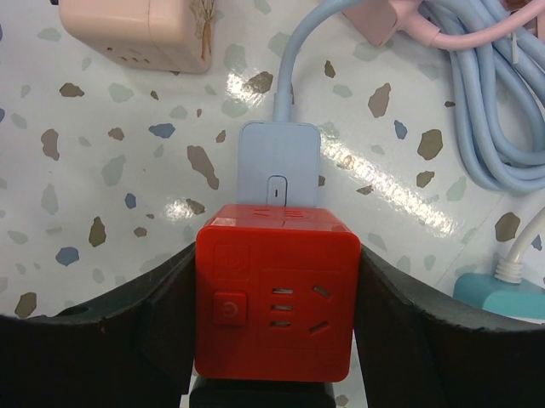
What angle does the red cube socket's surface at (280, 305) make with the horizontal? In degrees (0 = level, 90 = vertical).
3 deg
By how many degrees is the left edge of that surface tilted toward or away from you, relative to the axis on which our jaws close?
toward me by 1 deg
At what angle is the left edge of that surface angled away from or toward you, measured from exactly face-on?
toward me by 1 deg
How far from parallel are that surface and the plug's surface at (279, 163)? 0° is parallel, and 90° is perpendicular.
4 deg
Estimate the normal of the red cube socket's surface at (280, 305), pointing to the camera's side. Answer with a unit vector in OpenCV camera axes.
(-0.01, 0.05, -1.00)
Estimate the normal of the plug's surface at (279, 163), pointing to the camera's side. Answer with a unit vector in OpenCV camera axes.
(-0.07, 0.09, -0.99)
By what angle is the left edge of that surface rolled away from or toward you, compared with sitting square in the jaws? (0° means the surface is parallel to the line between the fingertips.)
away from me by 3 deg
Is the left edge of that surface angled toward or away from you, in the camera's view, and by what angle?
away from me by 3 deg
